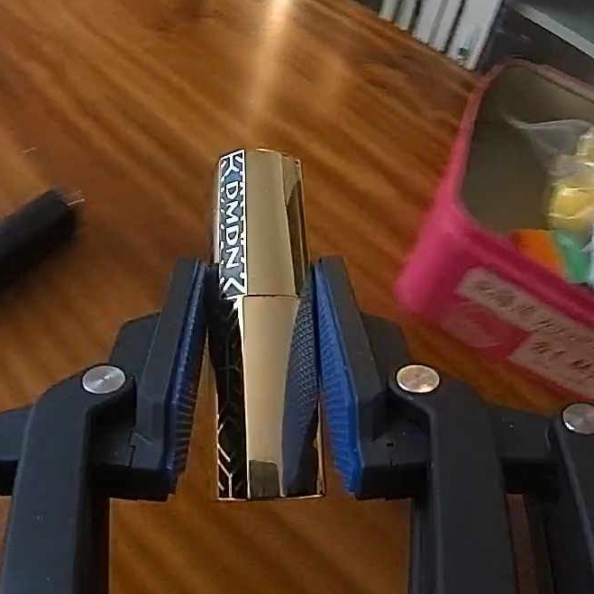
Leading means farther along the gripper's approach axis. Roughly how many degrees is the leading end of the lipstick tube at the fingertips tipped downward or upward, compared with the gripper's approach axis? 36 deg up
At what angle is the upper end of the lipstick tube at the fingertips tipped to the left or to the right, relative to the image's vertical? 1 deg left
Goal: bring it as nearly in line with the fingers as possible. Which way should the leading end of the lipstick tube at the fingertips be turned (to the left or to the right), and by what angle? 0 deg
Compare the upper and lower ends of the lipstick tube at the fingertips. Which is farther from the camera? upper
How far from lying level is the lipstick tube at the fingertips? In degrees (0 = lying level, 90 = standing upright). 12 deg
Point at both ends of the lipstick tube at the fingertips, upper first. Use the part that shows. (261,149) and (266,499)
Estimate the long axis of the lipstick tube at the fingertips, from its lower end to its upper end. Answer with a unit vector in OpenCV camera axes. [-0.04, -0.93, 0.37]
